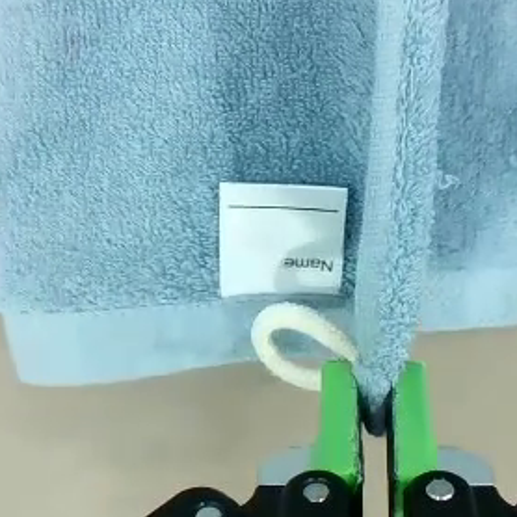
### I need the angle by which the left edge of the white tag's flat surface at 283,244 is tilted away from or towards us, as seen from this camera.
0 degrees.

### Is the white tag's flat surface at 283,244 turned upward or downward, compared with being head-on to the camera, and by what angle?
20 degrees downward.

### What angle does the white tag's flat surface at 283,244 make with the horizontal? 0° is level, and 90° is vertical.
1 degree.

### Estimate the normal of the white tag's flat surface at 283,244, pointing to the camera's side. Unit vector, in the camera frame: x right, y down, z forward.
x=-0.04, y=0.37, z=-0.93

